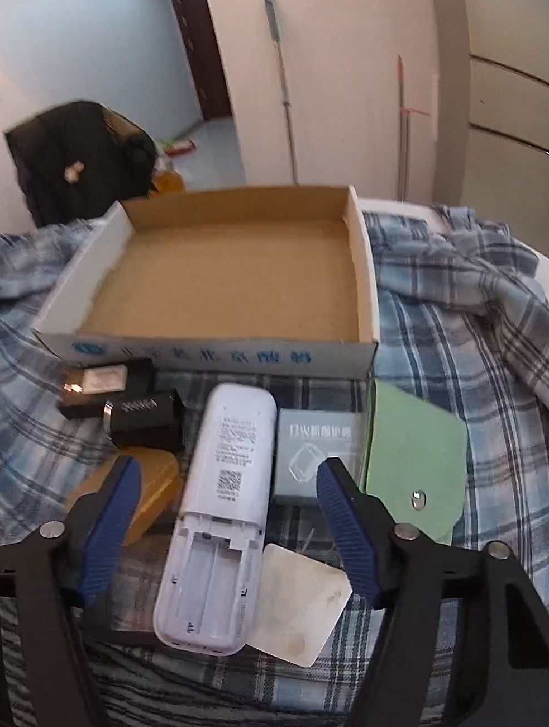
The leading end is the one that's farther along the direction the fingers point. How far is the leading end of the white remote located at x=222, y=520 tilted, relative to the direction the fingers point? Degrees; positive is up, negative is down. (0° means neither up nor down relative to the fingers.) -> 35
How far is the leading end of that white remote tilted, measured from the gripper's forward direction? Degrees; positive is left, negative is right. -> -11
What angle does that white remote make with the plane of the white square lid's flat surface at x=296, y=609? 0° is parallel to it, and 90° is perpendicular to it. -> 5°
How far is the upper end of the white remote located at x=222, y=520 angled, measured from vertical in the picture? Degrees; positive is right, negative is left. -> 10
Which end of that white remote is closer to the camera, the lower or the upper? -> Lower
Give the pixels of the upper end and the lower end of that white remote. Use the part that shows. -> x=244, y=385 and x=199, y=652
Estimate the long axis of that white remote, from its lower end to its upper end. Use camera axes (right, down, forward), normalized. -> (0.06, -0.74, 0.67)
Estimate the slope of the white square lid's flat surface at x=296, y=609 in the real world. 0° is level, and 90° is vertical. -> 1°
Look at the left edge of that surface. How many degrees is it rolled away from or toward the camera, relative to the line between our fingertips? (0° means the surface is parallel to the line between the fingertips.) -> Away by 10°
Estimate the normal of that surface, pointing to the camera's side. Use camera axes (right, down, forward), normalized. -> (-0.05, -0.61, -0.79)
